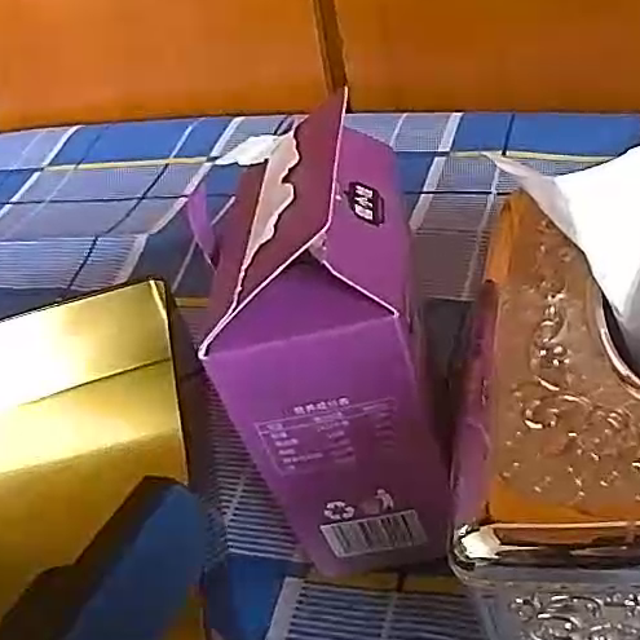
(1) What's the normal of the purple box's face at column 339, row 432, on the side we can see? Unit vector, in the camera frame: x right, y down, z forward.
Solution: (-0.01, 0.61, -0.79)
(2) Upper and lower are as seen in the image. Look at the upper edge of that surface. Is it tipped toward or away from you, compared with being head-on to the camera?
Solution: toward
